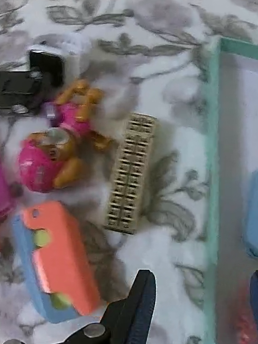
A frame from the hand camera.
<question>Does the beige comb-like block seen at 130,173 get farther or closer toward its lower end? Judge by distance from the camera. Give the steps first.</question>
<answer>Ends: lower 118,231; upper 144,114
Axis, upper to lower (right, down, forward): [-0.20, 0.91, -0.35]
Result: Closer.</answer>
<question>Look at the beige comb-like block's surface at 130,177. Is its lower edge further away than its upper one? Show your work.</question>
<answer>Normal (right, down, forward): [0.03, -0.35, -0.93]
Result: No.</answer>
